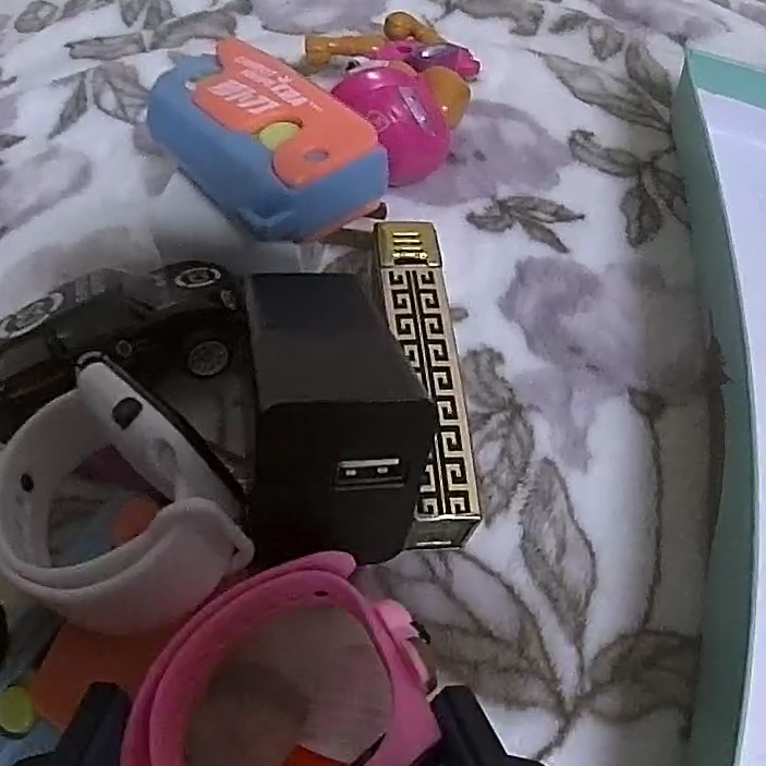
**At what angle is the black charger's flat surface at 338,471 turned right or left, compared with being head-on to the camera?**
15 deg right.

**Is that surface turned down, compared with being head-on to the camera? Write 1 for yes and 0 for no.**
1

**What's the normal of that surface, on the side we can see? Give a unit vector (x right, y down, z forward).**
x=0.25, y=0.56, z=-0.79

